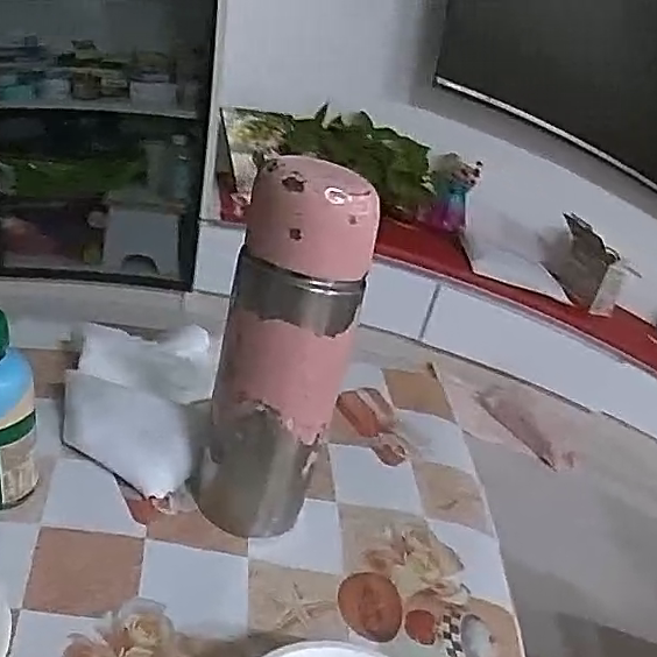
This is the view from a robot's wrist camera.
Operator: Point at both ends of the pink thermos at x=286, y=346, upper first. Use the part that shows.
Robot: x=324, y=159 and x=238, y=537
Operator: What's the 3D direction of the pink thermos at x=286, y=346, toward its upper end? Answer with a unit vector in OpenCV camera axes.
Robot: (0.26, -0.87, -0.41)
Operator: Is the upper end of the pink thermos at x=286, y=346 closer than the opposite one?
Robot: yes
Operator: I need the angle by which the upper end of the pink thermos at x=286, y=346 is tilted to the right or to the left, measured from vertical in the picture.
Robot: right by 13°
